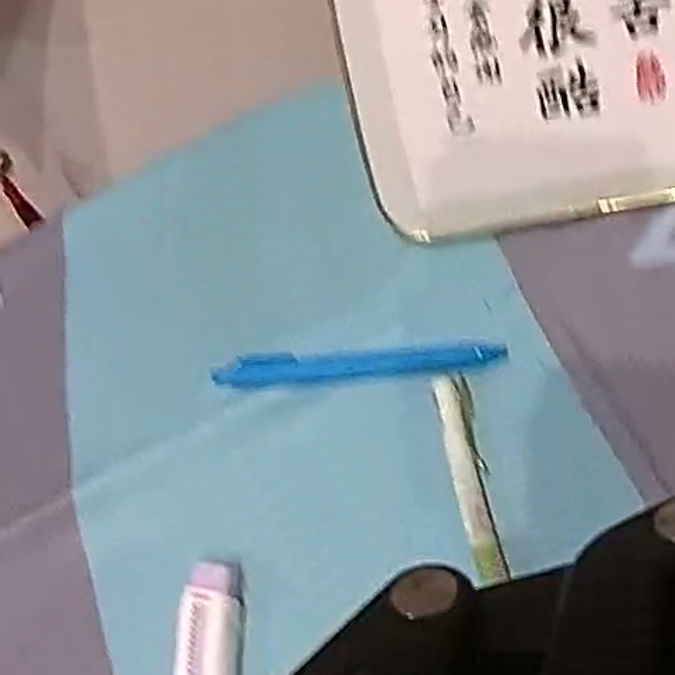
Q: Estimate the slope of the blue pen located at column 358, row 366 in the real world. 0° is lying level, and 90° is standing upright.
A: 2°
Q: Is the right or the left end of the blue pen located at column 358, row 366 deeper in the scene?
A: Left
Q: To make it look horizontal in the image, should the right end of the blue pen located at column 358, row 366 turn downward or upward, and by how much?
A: Turn it down by 4°
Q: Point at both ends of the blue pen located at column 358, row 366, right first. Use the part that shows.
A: column 507, row 352 and column 211, row 375
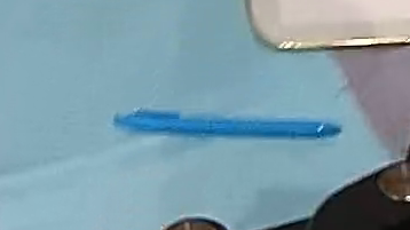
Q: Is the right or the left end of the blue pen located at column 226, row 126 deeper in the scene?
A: Left
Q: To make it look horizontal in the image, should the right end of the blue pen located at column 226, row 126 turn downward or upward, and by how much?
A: Turn it up by 3°
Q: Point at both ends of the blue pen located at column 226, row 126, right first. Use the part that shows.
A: column 340, row 129 and column 113, row 117
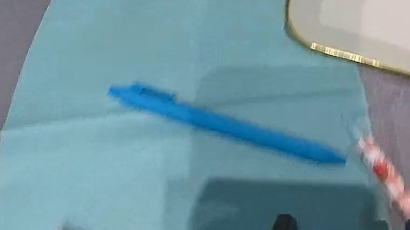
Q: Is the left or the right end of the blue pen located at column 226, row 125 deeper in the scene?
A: Left
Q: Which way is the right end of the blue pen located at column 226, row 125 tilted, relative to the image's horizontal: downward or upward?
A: Down
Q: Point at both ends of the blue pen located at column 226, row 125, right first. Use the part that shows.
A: column 345, row 162 and column 109, row 87
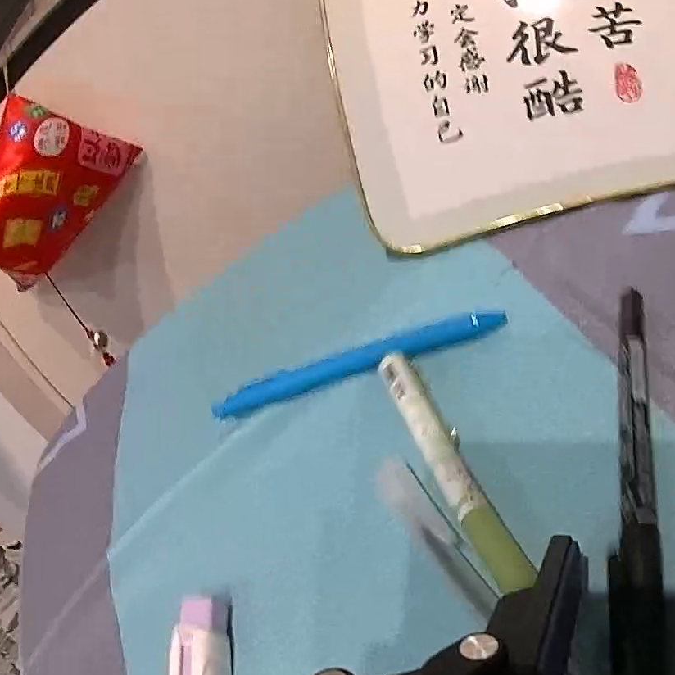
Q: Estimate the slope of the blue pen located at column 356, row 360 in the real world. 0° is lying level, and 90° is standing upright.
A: 1°
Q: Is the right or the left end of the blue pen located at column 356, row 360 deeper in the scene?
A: Left
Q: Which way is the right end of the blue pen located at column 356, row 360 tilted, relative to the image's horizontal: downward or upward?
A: Up
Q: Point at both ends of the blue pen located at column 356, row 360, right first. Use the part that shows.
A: column 506, row 315 and column 212, row 413
